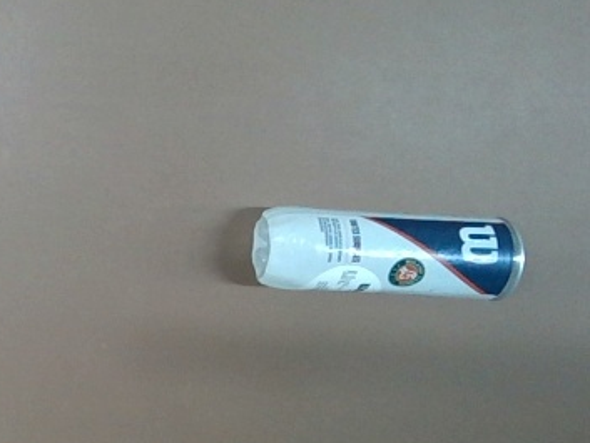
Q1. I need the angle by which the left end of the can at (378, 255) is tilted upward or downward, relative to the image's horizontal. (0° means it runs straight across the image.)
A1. 3° up

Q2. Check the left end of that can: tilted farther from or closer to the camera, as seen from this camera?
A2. closer

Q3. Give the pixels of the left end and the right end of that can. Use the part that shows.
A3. (253, 248) and (524, 262)

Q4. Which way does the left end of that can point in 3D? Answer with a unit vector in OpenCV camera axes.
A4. x=-0.95, y=-0.06, z=-0.30

